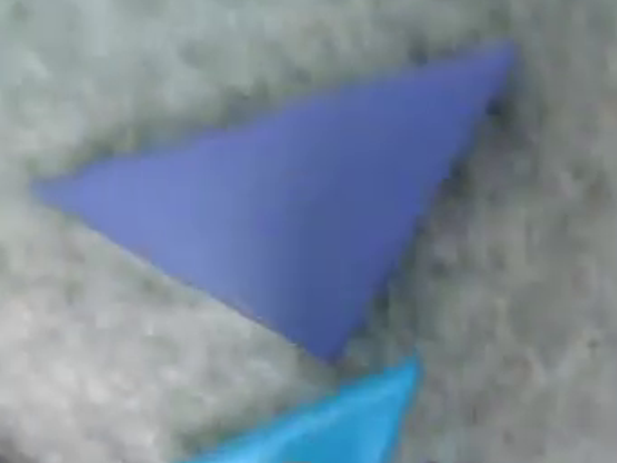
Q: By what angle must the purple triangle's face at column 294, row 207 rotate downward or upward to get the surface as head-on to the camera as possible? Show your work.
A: Normal (right, down, forward): [-0.21, 0.13, -0.97]
Result: Turn it 6 degrees up.
